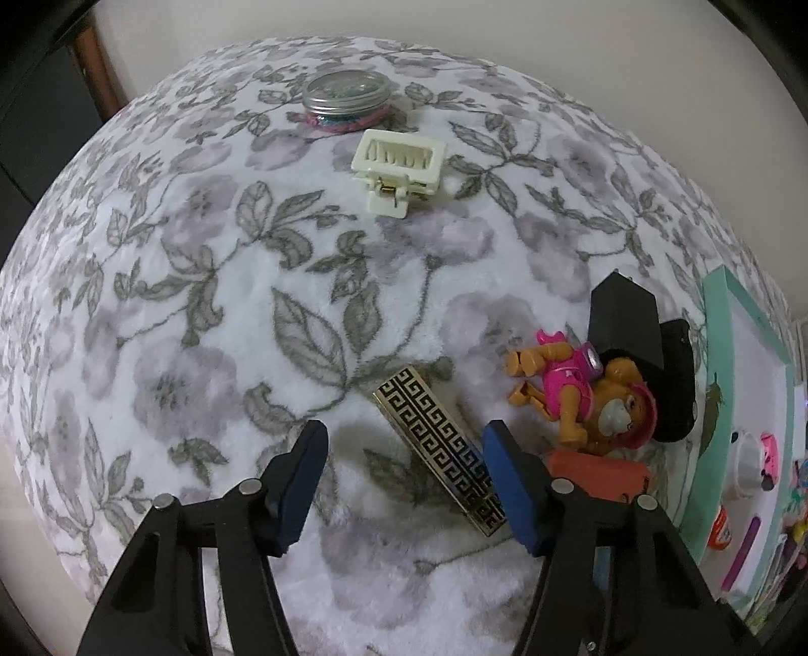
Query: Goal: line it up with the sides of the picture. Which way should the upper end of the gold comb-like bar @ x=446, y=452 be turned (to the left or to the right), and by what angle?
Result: turn it to the right by 36 degrees
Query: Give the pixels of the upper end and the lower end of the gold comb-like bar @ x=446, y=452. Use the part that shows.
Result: x=392, y=376 and x=501, y=527
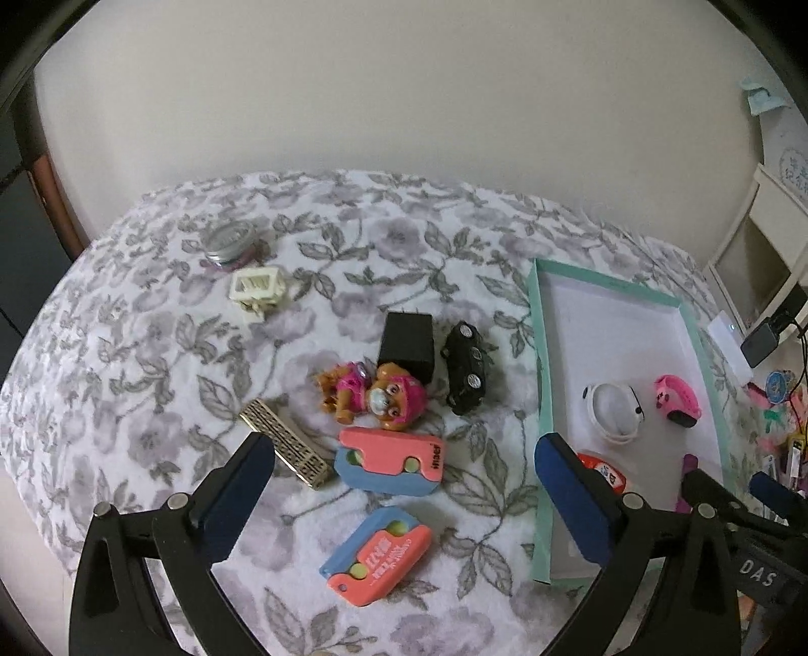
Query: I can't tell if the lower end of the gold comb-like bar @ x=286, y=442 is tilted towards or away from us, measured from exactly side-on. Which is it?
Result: towards us
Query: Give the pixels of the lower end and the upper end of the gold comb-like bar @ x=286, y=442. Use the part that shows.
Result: x=325, y=481 and x=249, y=402
